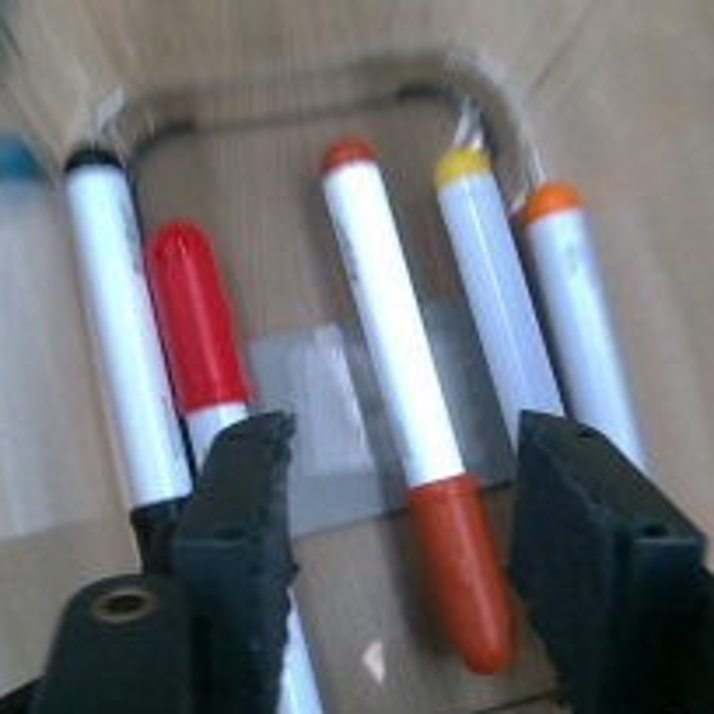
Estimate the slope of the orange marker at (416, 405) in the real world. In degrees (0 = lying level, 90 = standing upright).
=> 0°
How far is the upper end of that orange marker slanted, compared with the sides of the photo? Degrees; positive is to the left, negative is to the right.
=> 16
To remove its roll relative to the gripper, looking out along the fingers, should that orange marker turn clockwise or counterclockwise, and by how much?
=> Turn it clockwise by 17°
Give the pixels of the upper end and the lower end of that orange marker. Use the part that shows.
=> (341, 140) and (491, 672)
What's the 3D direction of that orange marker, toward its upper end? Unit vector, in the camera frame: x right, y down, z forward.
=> [-0.27, -0.95, 0.16]
